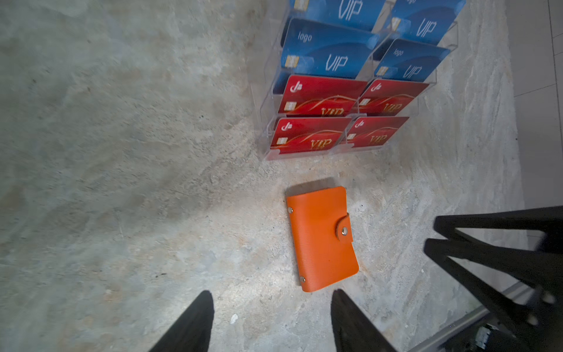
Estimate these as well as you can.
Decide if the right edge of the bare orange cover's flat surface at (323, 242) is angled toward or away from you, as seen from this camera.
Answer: away from me
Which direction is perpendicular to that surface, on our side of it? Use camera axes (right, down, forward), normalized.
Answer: x=0.41, y=-0.11, z=-0.90
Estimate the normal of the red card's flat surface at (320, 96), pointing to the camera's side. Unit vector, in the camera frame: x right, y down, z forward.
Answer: x=0.33, y=0.82, z=-0.47
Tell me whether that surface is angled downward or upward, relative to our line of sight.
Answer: downward
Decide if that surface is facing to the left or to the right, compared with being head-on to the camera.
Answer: to the right
